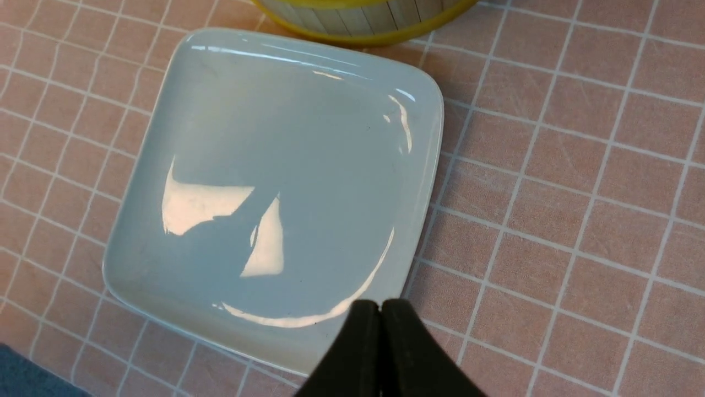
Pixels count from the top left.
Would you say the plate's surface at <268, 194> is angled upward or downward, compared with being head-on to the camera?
Up.
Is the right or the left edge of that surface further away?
Left.
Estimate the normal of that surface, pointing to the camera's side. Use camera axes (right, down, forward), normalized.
[-0.27, -0.16, -0.95]
